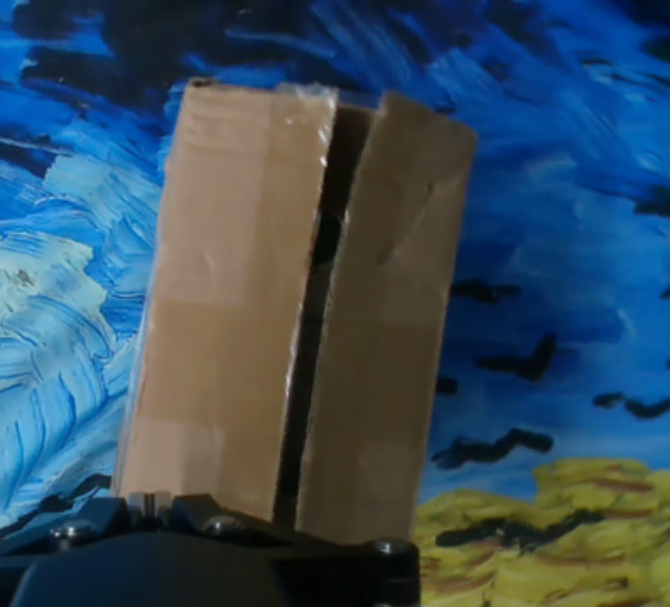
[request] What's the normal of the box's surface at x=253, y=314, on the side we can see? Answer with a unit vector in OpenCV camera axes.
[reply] x=0.11, y=-0.02, z=-0.99
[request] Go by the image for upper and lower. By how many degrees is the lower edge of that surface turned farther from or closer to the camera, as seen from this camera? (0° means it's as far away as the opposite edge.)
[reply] 0 degrees
